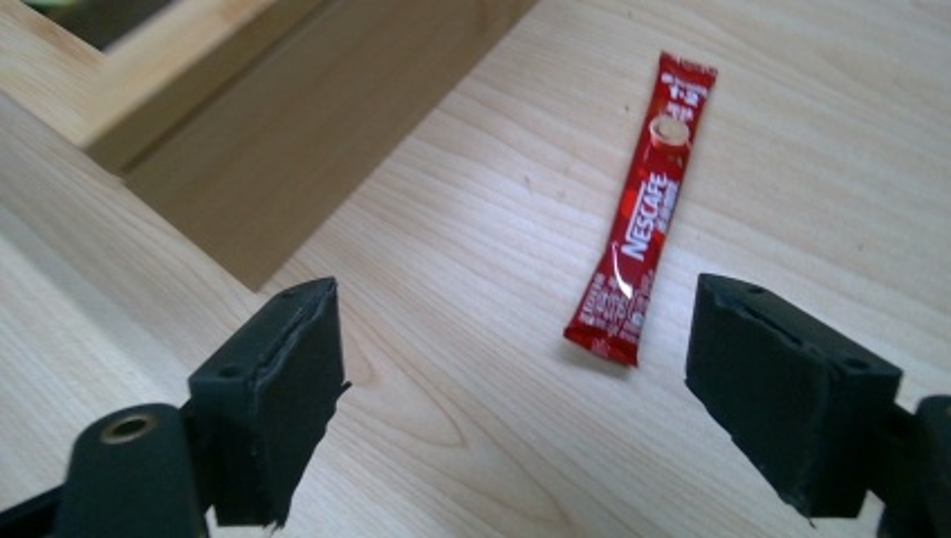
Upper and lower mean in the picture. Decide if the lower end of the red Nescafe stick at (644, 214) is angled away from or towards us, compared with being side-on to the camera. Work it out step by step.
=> Ends: lower (601, 356); upper (692, 57)
Axis, upper to lower (right, down, forward): (-0.38, 0.84, -0.39)
Result: towards us
